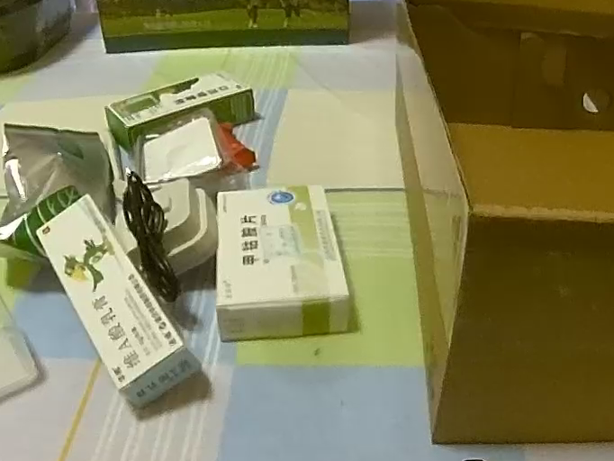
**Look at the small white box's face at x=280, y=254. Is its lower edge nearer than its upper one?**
yes

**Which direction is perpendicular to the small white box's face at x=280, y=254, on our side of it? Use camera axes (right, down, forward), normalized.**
x=-0.02, y=-0.83, z=-0.56

